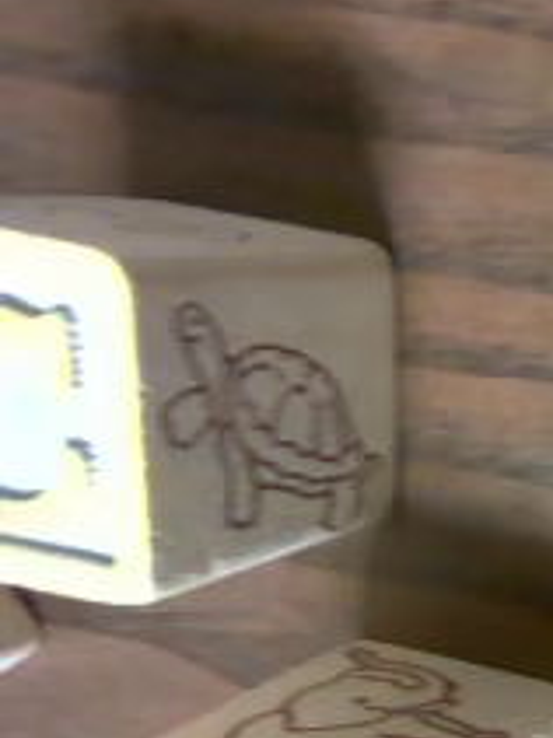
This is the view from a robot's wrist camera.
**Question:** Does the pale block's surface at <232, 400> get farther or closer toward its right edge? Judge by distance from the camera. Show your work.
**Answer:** Normal (right, down, forward): x=0.77, y=0.12, z=-0.63
Result: Farther

